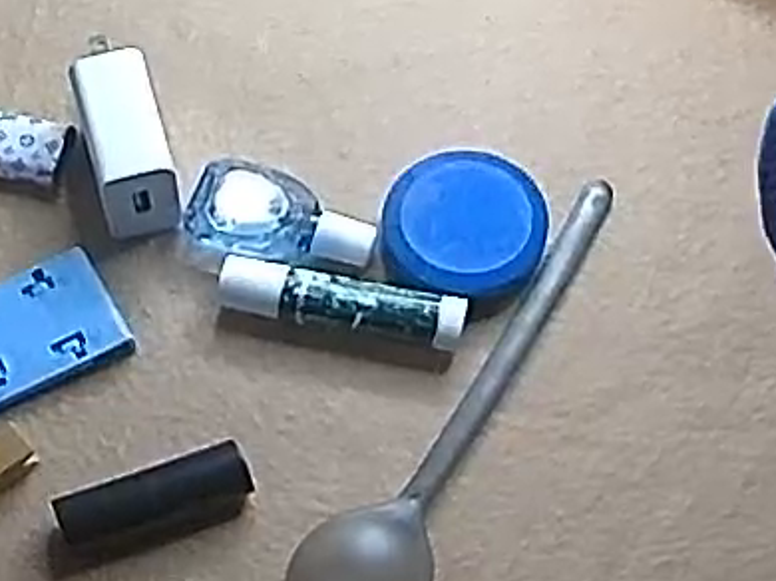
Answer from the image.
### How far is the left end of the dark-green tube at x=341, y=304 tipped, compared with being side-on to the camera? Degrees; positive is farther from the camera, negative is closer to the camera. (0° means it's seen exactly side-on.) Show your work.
Ends: left x=219, y=280; right x=464, y=326
Axis, right to left (right, down, forward): [-0.98, -0.19, 0.07]
Result: 6

